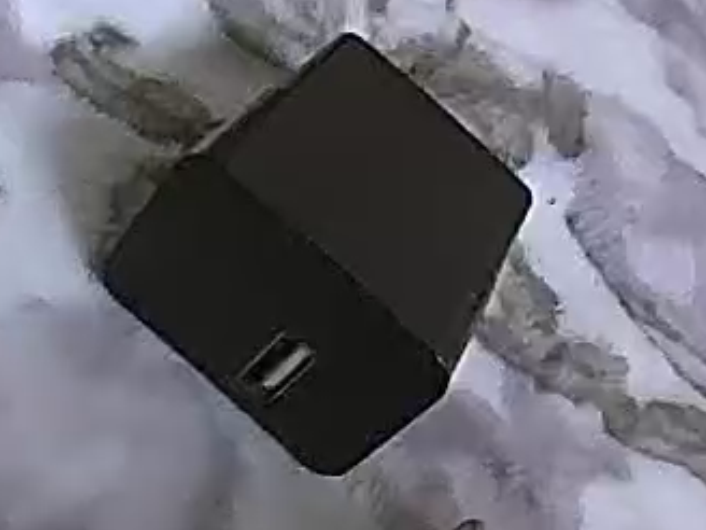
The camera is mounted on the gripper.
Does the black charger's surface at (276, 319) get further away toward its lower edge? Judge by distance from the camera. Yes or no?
yes
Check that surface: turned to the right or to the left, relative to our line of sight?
left
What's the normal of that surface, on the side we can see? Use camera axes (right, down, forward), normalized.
x=-0.34, y=0.45, z=-0.82
